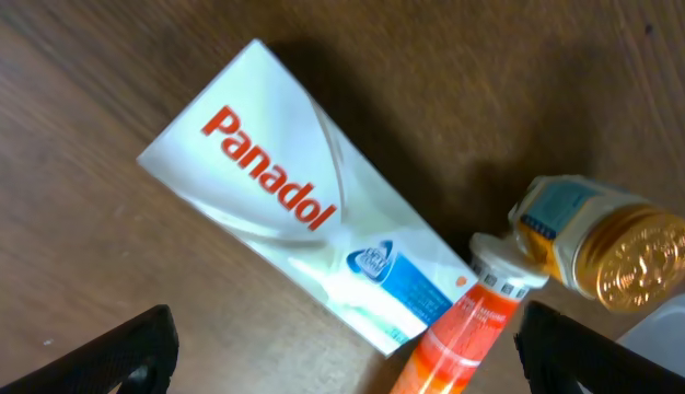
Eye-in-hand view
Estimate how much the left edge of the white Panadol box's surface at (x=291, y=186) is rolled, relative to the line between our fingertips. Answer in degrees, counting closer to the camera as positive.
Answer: 10
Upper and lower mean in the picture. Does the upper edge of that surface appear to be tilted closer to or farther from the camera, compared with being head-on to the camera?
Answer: closer
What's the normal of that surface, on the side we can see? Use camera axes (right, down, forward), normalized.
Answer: [0.15, 0.30, -0.94]
